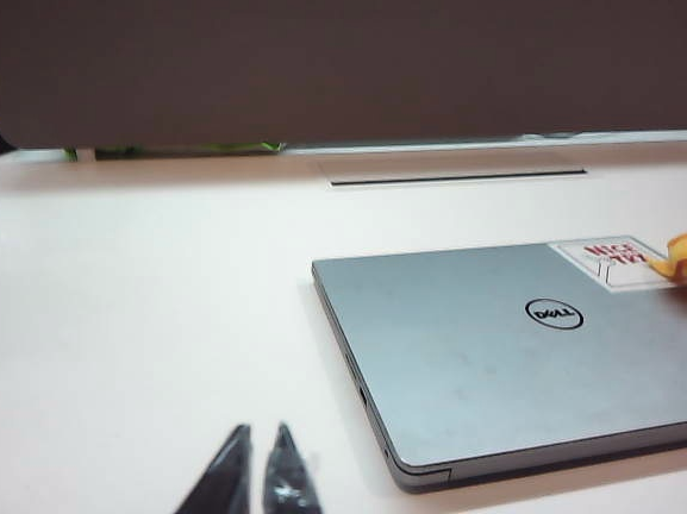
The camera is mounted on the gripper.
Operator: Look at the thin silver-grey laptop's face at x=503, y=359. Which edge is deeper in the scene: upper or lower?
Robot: the upper edge
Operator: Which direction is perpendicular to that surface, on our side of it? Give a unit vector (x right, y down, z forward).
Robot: (0.05, -0.88, -0.47)
